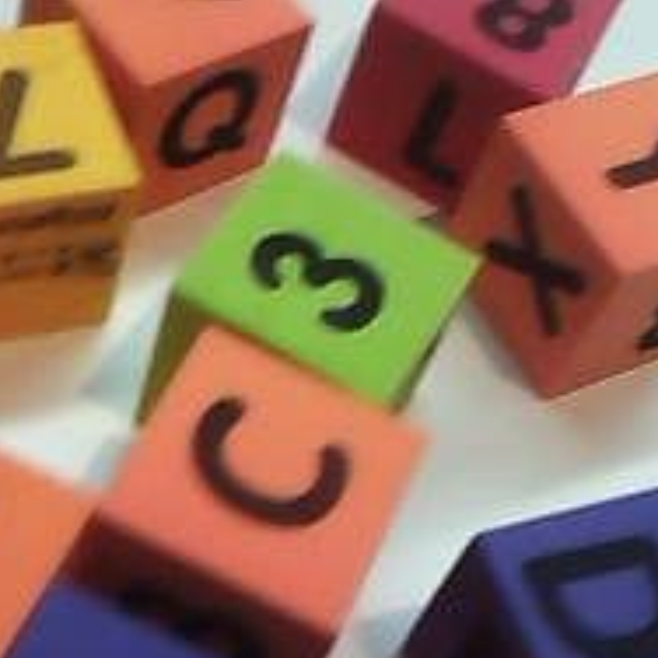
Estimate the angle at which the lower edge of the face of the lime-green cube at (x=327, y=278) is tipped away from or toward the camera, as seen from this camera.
Toward the camera by 39 degrees
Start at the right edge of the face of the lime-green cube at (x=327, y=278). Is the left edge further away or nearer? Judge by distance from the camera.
Nearer
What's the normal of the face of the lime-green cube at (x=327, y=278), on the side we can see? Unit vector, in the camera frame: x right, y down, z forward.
x=0.25, y=-0.59, z=-0.77
